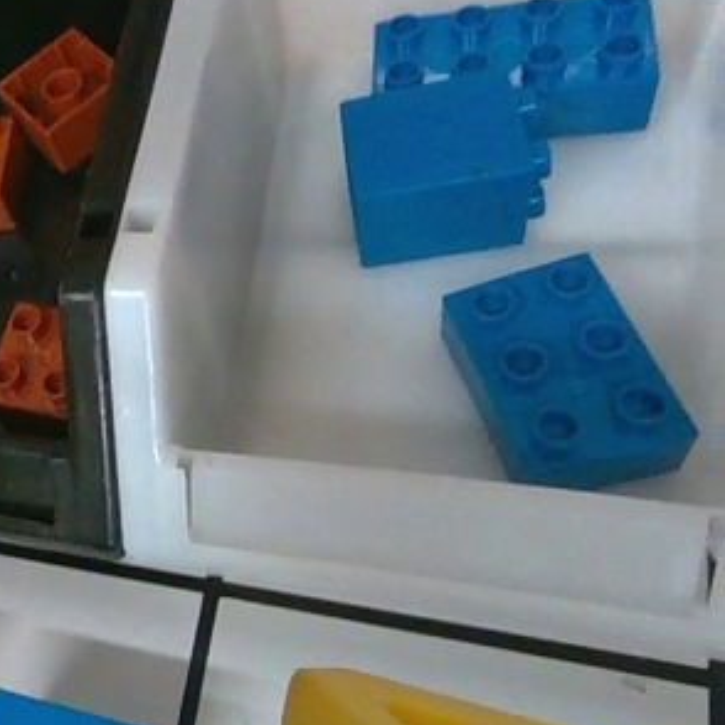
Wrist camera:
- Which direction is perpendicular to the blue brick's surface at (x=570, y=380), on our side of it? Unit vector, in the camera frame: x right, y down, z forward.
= x=-0.05, y=-0.46, z=-0.89
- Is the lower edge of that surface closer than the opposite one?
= yes
